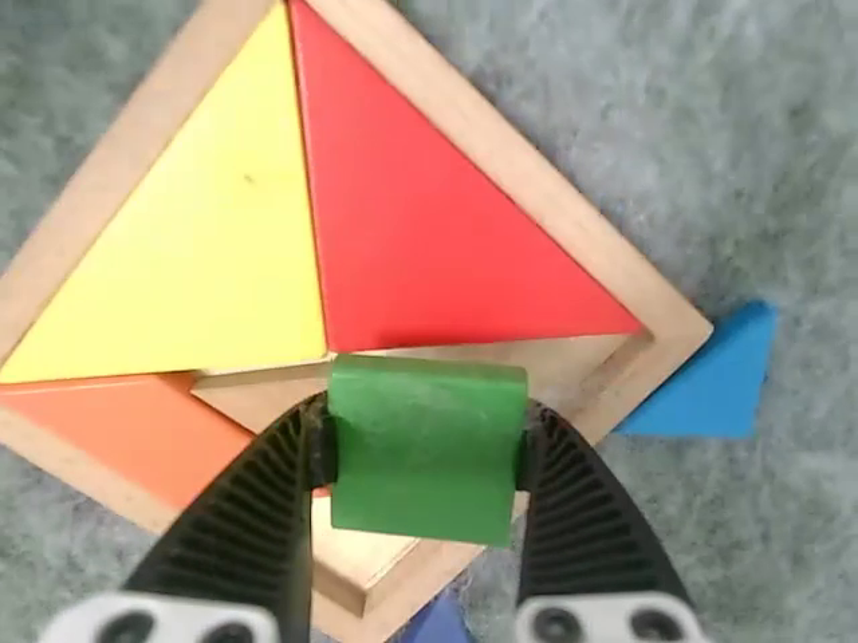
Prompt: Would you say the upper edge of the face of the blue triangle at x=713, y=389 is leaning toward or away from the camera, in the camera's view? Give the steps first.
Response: Normal (right, down, forward): [0.07, 0.30, -0.95]
Result: toward

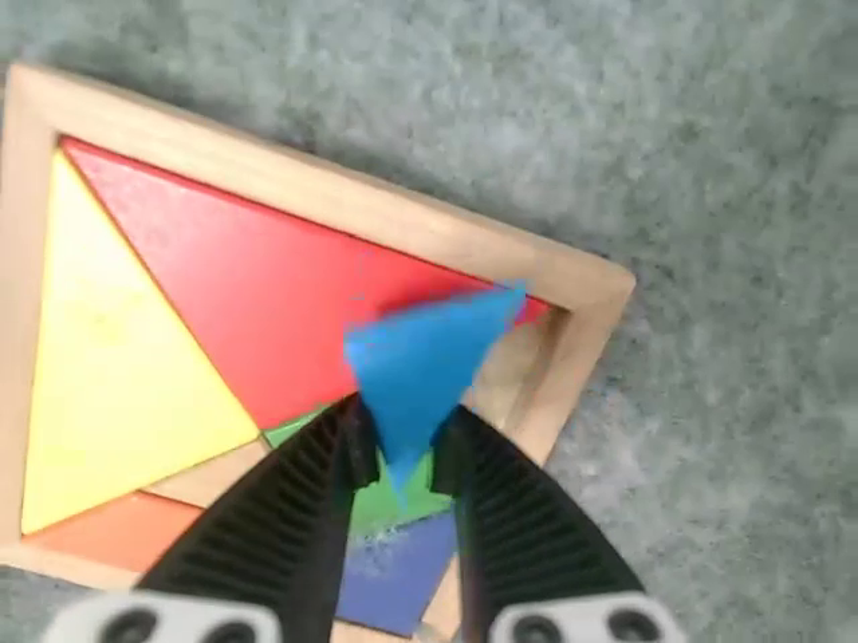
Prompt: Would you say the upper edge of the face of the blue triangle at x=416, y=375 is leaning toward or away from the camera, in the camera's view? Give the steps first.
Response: Normal (right, down, forward): [-0.02, 0.37, -0.93]
Result: toward

